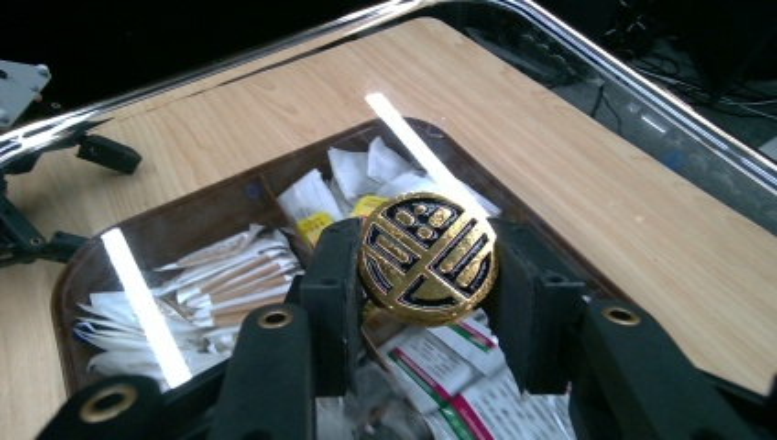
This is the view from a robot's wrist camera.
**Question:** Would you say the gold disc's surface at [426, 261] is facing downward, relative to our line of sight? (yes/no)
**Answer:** no

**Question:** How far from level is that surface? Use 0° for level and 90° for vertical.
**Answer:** 7 degrees

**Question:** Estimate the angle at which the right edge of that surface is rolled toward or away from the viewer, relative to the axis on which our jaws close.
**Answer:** toward the viewer by 3 degrees

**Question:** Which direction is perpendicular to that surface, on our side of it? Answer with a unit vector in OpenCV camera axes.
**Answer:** [-0.04, -0.53, -0.85]

